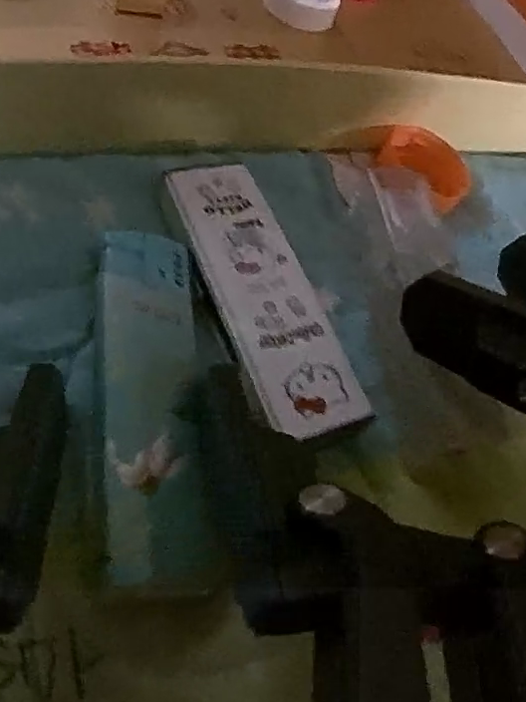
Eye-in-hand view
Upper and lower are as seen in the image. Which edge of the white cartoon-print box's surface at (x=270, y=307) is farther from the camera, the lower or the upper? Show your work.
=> Normal (right, down, forward): [0.30, -0.46, -0.83]
Result: Upper
